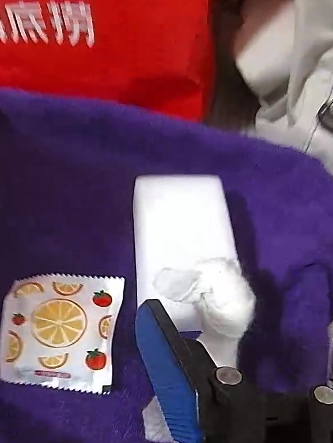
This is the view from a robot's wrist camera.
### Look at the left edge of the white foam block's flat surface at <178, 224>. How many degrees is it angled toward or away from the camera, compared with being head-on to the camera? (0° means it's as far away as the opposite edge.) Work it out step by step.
Normal (right, down, forward): (0.08, -0.52, -0.85)
Result: 7° toward

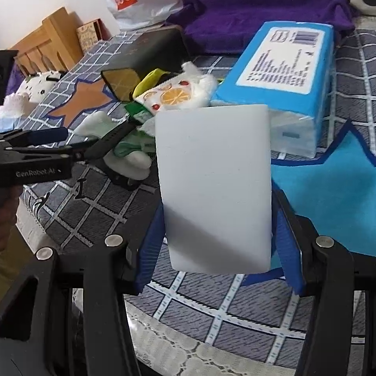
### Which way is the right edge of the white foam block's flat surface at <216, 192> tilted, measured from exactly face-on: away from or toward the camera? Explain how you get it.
Normal (right, down, forward): (-0.27, 0.17, -0.95)
Result: toward

